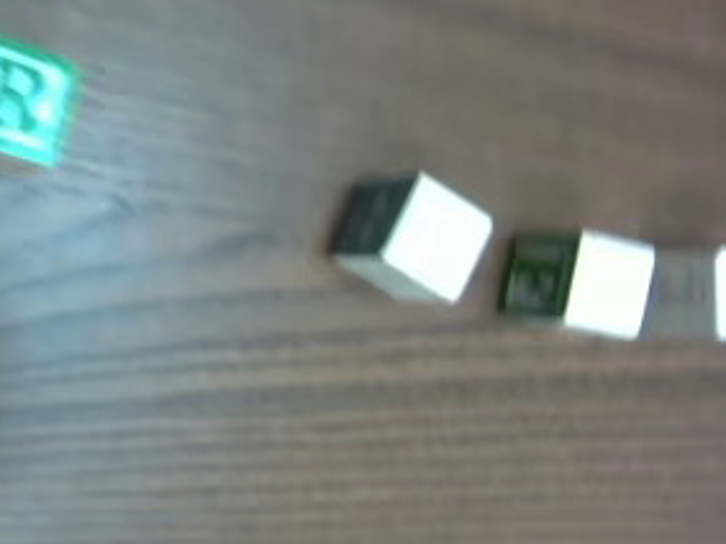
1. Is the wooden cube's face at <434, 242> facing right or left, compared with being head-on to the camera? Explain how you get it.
Normal (right, down, forward): x=0.55, y=0.05, z=-0.84
Result: Right
